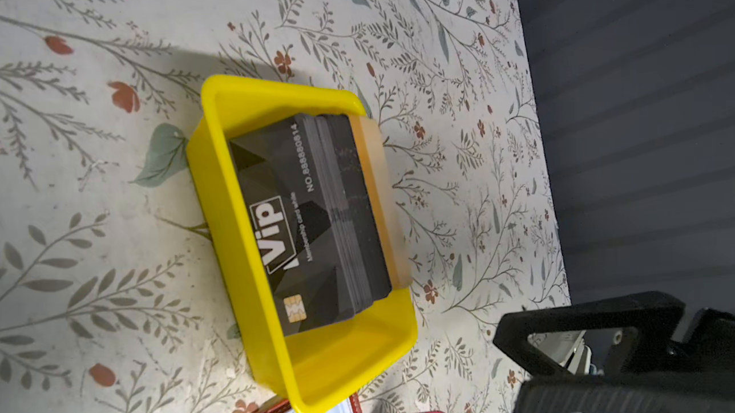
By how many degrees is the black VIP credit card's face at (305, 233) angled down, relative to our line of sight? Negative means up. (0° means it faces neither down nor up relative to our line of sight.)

0

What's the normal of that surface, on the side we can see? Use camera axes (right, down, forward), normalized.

x=-0.06, y=-0.06, z=-1.00

